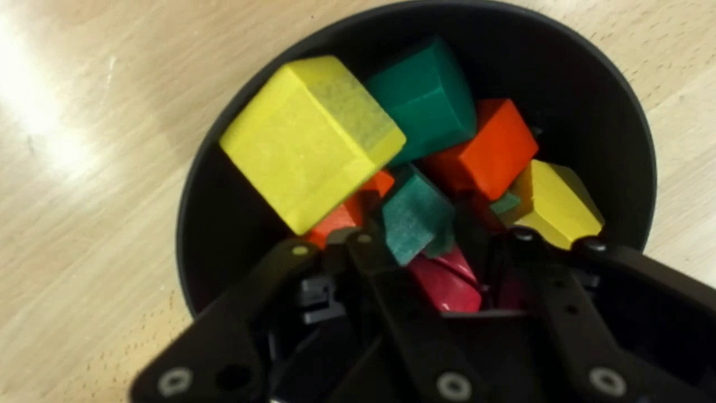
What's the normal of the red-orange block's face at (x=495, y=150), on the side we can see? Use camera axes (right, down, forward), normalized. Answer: x=0.38, y=0.08, z=-0.92
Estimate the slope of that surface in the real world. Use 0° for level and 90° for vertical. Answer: 25 degrees.
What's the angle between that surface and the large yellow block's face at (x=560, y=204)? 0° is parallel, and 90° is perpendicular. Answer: 33 degrees.
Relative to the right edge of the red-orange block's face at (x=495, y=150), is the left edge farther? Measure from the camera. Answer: No.
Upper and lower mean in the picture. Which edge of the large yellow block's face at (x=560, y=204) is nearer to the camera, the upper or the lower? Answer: Lower.
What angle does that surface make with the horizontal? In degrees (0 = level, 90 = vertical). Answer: 57 degrees.
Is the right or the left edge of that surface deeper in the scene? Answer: Right.
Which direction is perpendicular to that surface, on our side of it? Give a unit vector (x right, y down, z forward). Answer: x=0.50, y=-0.44, z=-0.74
